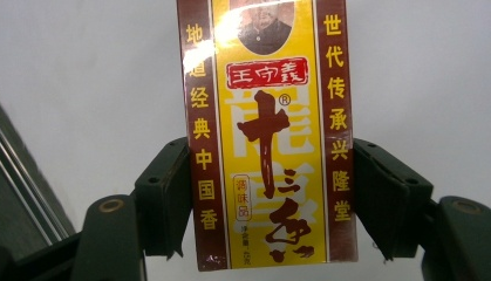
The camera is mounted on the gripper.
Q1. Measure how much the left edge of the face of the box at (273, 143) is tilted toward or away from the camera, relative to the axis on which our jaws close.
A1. away from the camera by 1 deg

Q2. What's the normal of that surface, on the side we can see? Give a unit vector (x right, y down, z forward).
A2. x=-0.01, y=0.01, z=-1.00

